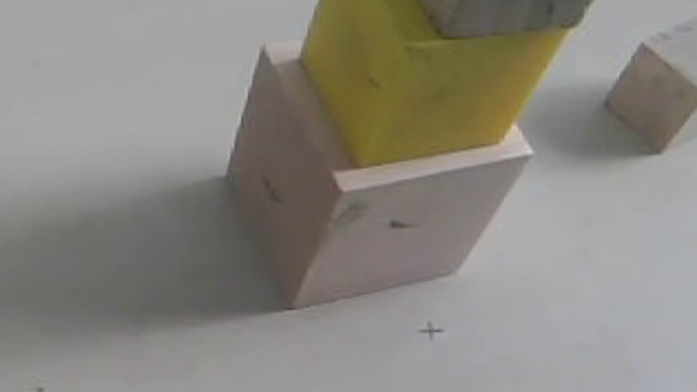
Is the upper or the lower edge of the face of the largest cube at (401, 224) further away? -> The lower edge.
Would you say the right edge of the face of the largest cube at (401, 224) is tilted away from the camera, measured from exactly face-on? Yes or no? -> Yes.
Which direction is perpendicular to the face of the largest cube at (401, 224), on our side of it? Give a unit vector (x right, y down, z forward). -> x=0.41, y=0.75, z=-0.52
